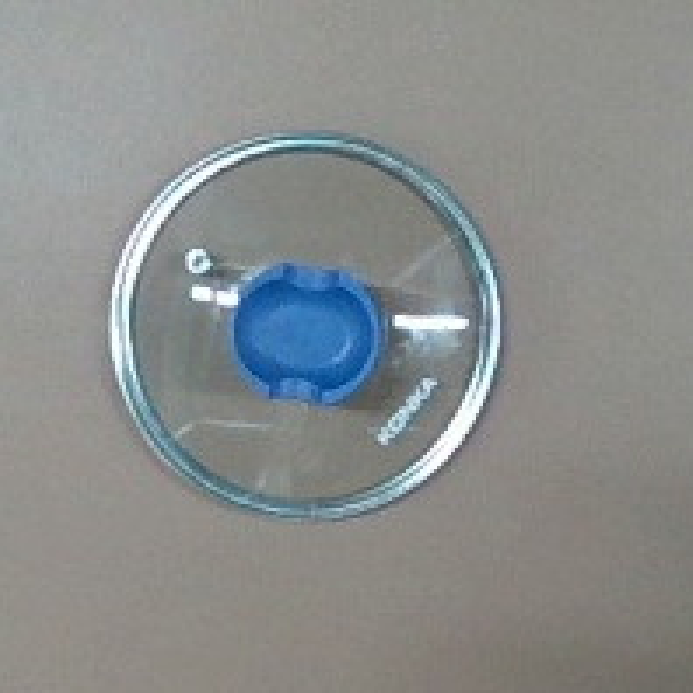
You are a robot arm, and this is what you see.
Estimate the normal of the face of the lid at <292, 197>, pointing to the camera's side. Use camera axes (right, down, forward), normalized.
[0.01, 0.05, -1.00]
